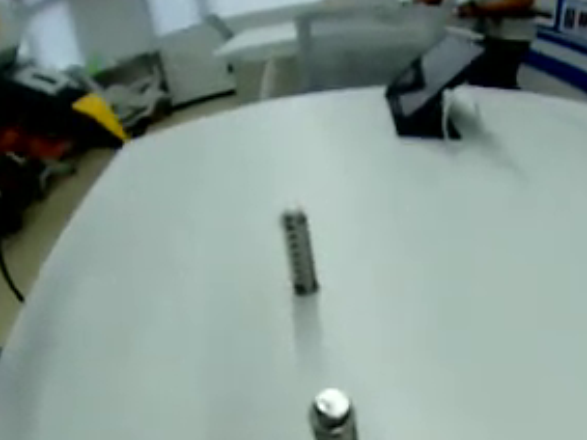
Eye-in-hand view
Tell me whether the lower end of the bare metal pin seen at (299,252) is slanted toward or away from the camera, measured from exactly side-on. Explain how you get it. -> Ends: lower (306,294); upper (293,209)
Axis, upper to lower (right, down, forward): (0.14, 0.86, 0.49)
Result: away from the camera
